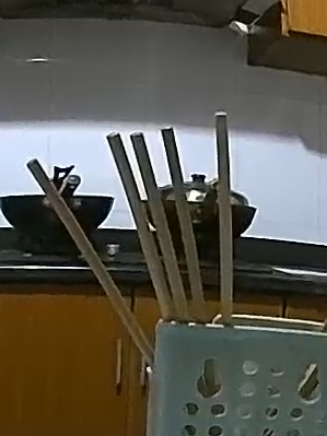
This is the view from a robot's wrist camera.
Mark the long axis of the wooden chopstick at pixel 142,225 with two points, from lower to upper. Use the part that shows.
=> 169,320 and 112,133
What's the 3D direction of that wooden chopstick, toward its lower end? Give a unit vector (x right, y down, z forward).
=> x=0.24, y=0.91, z=0.35
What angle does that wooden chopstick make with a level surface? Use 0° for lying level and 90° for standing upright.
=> 61 degrees
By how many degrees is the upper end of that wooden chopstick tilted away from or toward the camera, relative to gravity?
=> 23 degrees toward
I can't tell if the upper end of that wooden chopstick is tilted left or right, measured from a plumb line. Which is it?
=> left
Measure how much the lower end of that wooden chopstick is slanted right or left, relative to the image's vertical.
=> 17 degrees right
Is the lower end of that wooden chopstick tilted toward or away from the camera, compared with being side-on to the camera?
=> away
